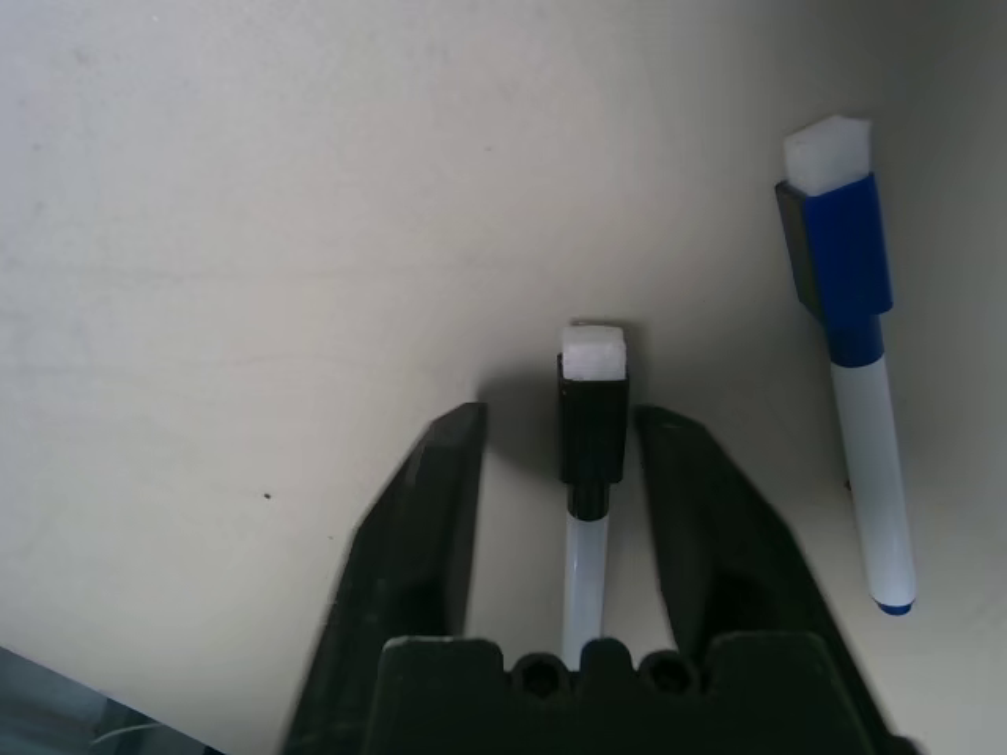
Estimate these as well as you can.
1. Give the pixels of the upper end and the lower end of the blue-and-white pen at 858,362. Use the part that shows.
816,122 and 899,614
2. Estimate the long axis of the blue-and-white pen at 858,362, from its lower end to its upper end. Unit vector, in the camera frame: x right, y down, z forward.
[-0.41, -0.78, -0.48]
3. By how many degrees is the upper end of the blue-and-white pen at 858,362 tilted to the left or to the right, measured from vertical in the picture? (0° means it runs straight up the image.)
10° left
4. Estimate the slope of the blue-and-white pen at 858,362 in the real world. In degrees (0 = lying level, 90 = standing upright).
3°
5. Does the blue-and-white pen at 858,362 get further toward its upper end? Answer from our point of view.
No
